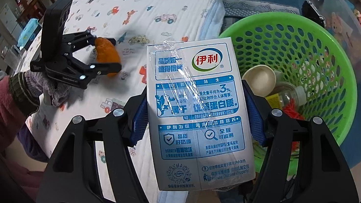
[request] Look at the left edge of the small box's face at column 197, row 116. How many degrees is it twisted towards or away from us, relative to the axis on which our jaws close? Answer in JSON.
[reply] {"direction": "none", "degrees": 0}
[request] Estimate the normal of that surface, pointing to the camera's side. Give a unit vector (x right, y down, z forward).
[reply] [-0.10, -0.12, -0.99]
